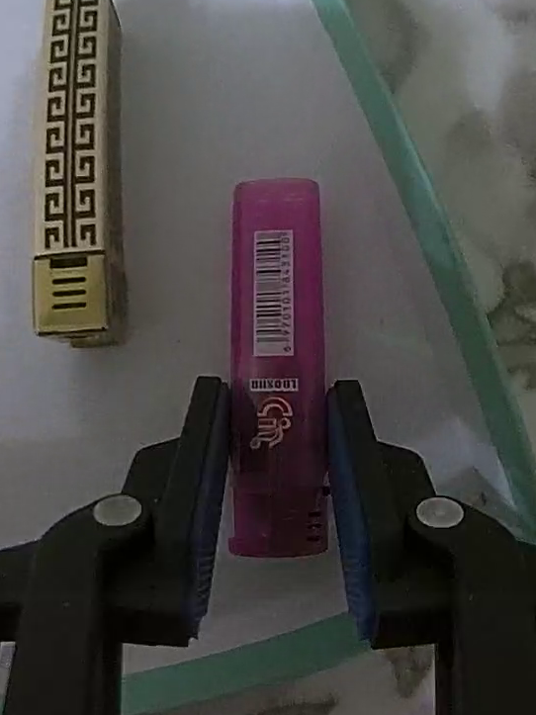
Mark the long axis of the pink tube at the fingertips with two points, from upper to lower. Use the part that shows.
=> [273, 179] and [279, 556]
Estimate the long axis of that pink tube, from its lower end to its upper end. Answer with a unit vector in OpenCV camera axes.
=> [-0.01, -1.00, 0.04]
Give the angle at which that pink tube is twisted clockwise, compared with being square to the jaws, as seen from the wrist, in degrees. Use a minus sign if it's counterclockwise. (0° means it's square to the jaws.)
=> -1
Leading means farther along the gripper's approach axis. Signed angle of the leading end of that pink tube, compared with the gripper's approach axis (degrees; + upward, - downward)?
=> 61
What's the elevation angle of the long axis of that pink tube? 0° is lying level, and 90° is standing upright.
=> 0°
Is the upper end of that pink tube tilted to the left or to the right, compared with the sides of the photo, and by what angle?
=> 1° left
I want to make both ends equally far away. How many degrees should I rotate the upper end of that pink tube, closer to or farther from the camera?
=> turn it 2° closer to the camera
